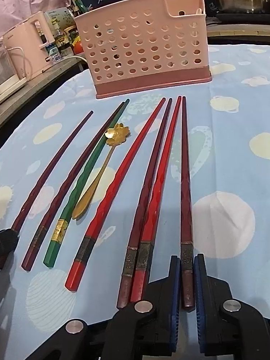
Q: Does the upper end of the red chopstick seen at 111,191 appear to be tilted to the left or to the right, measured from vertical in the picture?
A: right
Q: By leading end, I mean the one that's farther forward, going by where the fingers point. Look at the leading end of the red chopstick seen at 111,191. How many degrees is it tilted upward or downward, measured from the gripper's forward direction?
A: up by 40 degrees
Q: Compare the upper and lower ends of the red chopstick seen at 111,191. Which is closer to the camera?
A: lower
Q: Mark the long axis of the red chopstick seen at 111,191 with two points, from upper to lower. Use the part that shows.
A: 164,97 and 69,290
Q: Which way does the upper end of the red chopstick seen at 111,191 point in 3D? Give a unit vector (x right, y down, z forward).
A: [0.33, -0.73, 0.60]
